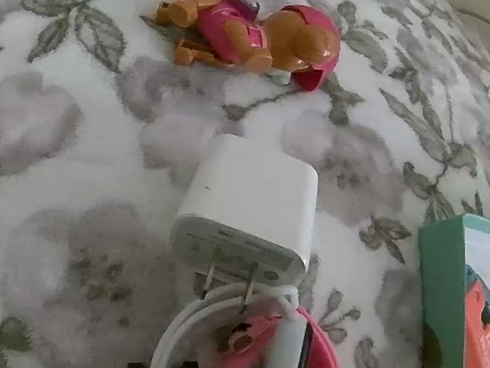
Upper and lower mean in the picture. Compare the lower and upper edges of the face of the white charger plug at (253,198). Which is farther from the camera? the upper edge
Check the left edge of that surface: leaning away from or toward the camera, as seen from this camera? toward the camera
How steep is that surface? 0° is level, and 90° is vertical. 20°
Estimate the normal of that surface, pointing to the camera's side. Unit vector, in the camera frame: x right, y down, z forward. (0.28, -0.64, -0.72)
